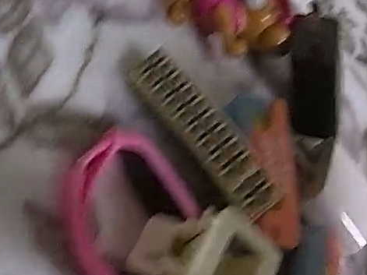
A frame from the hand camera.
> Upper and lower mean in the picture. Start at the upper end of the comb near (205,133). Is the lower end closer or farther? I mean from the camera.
Closer.
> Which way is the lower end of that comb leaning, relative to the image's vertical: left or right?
Right.
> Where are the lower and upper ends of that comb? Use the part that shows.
(265,213) and (139,58)
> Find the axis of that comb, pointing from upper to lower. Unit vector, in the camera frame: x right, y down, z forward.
x=0.63, y=0.73, z=-0.26
